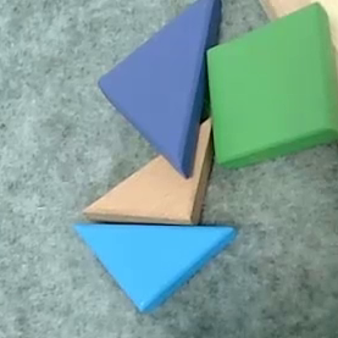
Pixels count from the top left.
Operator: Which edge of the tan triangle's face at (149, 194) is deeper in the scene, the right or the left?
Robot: left
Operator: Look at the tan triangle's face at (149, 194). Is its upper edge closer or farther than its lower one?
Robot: farther
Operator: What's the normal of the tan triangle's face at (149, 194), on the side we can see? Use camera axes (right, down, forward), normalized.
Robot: (-0.40, -0.51, -0.76)
